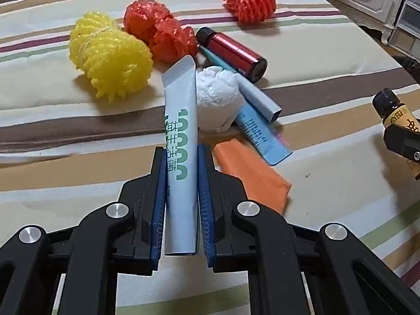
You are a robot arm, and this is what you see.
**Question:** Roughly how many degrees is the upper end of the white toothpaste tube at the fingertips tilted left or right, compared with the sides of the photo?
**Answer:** 0°

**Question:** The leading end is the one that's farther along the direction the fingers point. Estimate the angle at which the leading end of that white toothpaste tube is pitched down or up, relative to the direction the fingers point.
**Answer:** 37° up

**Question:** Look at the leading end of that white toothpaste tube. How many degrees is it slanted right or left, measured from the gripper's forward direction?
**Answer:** 0°

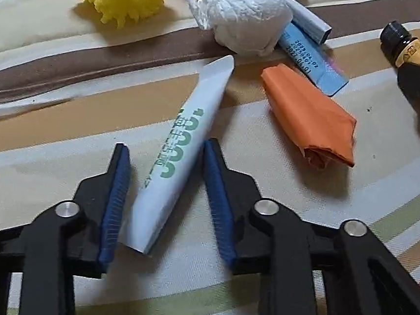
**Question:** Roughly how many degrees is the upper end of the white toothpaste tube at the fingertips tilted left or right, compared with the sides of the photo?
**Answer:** 25° right

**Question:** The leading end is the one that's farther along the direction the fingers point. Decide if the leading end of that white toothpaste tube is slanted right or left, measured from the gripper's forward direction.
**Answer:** right

